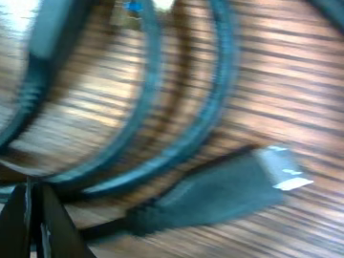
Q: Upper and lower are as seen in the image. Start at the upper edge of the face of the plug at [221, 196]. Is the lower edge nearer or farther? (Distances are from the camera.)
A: farther
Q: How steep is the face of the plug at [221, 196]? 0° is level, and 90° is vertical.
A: 6°
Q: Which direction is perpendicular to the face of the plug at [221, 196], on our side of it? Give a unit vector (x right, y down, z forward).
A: [0.04, 0.16, -0.99]
